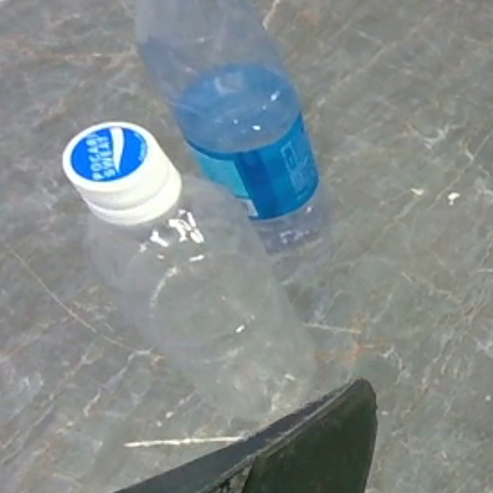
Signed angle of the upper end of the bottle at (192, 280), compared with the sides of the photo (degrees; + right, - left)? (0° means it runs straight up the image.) -33
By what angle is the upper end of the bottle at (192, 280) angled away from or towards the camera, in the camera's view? towards the camera by 52 deg
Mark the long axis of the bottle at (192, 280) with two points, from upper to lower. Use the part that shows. (94, 126) and (280, 416)
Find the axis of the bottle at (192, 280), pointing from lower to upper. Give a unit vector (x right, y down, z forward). x=-0.26, y=-0.60, z=-0.75
